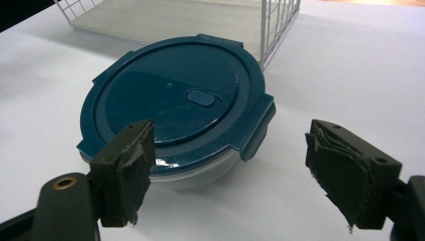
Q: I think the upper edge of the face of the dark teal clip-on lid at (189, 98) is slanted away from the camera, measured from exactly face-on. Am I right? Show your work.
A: Normal (right, down, forward): (-0.13, -0.61, -0.78)
Result: Yes.
